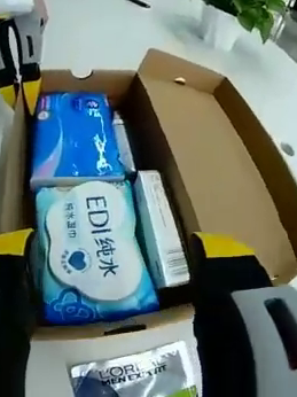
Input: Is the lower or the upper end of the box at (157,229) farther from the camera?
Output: Upper.
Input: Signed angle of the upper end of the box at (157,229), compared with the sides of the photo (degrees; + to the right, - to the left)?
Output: -13
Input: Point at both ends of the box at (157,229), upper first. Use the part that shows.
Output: (144,170) and (170,287)
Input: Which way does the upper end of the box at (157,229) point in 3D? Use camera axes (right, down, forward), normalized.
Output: x=-0.21, y=-0.89, z=0.40
